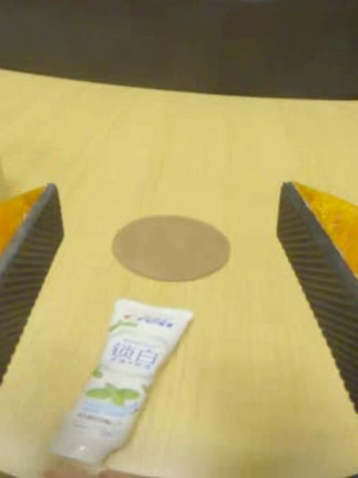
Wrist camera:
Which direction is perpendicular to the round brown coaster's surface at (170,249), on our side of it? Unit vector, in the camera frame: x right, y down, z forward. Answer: [0.07, -0.70, -0.71]
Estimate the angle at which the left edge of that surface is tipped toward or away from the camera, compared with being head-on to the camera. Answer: 5 degrees toward
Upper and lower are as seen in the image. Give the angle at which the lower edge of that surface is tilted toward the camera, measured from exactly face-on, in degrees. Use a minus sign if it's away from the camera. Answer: 43
